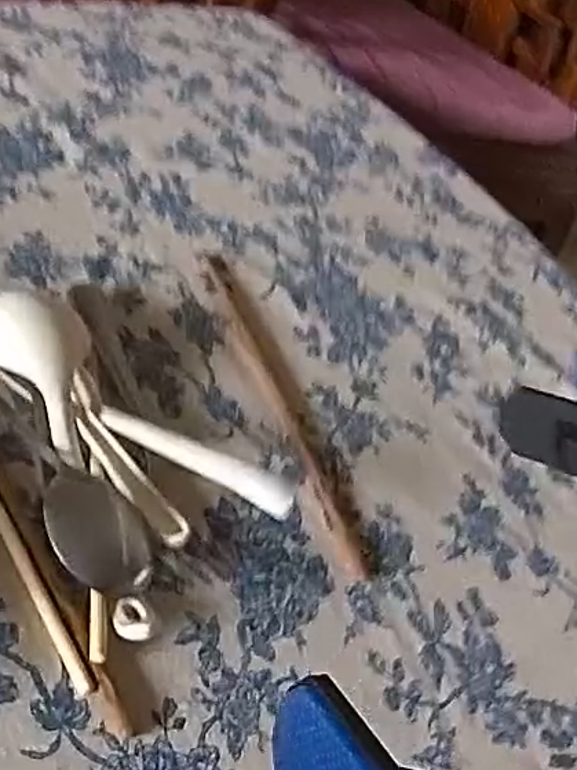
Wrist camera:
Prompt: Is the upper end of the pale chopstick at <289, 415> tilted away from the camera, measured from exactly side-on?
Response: Yep.

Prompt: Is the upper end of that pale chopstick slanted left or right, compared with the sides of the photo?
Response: Left.

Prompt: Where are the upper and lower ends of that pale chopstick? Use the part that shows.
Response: <211, 253> and <358, 581>

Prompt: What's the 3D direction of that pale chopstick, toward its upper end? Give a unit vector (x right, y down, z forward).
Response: [-0.33, -0.69, 0.65]

